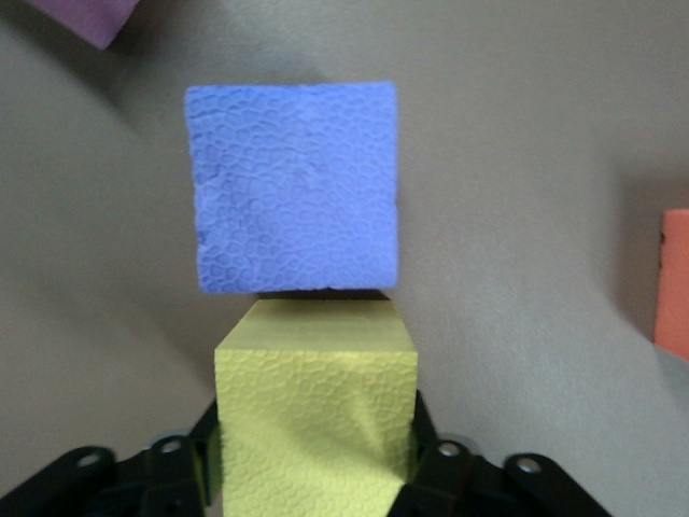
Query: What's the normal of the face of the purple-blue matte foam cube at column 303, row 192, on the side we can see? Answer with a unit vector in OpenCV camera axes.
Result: x=0.00, y=0.15, z=-0.99
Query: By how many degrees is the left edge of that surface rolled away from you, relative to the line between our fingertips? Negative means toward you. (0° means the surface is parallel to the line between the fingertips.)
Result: -1
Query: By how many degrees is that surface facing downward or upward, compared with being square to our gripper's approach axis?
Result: downward by 4 degrees
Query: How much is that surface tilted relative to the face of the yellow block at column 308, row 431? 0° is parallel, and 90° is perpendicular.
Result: 1 degree
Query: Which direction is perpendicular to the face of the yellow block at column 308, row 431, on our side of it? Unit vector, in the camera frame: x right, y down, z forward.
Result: x=0.00, y=0.13, z=-0.99
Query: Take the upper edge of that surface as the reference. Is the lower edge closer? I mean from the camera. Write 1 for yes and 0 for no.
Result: 0
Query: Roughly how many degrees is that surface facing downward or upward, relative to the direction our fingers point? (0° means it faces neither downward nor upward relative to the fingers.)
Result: downward by 3 degrees
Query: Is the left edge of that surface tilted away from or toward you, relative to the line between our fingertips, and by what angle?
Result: toward me by 1 degree
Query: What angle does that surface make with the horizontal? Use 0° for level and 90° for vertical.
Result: 1 degree
